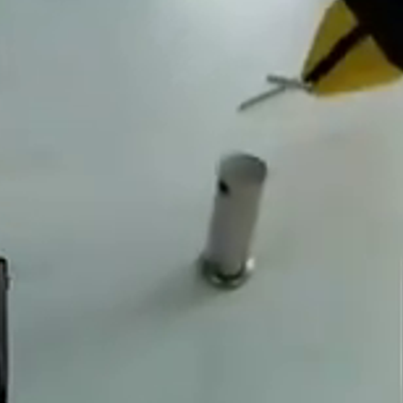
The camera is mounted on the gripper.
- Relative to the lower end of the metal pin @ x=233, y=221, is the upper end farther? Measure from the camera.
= no
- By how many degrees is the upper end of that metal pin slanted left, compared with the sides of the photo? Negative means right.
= -10
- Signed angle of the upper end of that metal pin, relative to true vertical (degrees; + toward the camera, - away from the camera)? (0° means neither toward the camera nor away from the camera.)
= -2
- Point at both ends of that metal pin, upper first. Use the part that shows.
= x=245, y=154 and x=221, y=288
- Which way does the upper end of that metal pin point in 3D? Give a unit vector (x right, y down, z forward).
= (0.08, -0.72, -0.69)
